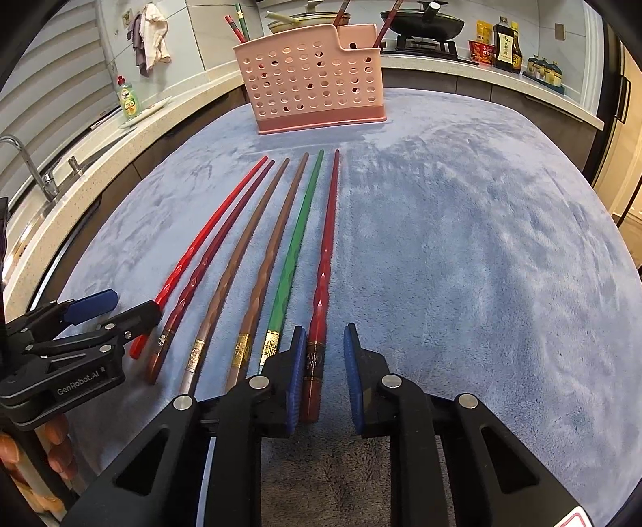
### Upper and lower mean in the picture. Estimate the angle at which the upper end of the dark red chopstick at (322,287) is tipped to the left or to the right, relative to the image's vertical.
6 degrees to the right

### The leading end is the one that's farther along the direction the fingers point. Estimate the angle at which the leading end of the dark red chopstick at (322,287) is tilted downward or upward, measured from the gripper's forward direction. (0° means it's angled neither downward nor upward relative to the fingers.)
39 degrees upward

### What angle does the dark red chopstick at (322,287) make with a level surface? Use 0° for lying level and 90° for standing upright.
0 degrees

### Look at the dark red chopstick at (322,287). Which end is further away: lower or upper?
the upper end

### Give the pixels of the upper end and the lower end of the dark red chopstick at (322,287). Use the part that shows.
(337,150) and (307,424)

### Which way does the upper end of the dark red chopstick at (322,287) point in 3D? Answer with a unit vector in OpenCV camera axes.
[0.10, -0.78, 0.61]

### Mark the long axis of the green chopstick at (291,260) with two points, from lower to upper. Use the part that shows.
(265,372) and (322,150)

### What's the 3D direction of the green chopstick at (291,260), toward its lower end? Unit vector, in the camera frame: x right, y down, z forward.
[-0.13, 0.78, -0.61]

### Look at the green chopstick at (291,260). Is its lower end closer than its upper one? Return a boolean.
true

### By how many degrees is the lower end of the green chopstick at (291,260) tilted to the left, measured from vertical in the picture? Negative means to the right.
14

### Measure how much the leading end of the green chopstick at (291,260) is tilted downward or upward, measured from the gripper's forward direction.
39 degrees upward

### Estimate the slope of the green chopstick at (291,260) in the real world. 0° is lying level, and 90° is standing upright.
0 degrees

